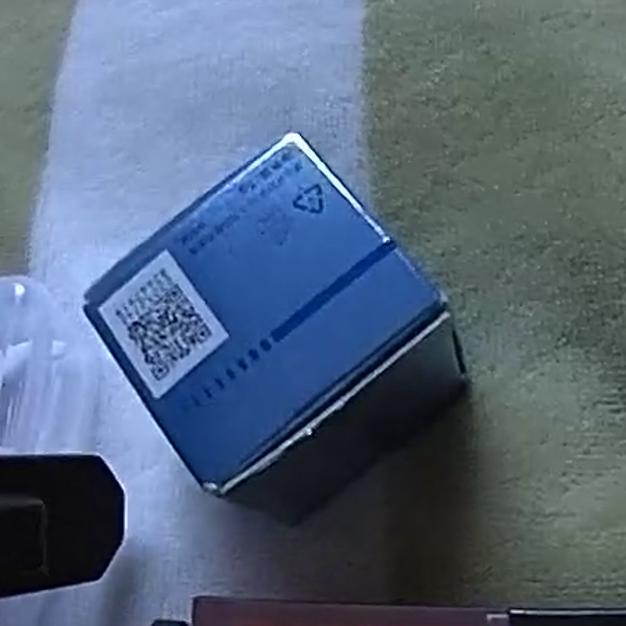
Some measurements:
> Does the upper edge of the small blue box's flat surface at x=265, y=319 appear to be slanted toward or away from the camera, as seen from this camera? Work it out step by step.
Normal (right, down, forward): [-0.26, -0.32, -0.91]
Result: away
